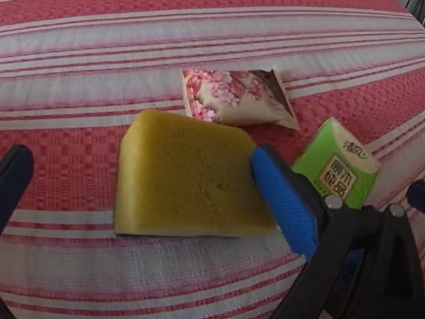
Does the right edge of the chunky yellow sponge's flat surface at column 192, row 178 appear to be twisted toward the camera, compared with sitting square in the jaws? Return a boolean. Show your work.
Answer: Normal (right, down, forward): [0.53, -0.34, -0.78]
Line between the fingertips: [0.96, -0.04, 0.28]
Result: false
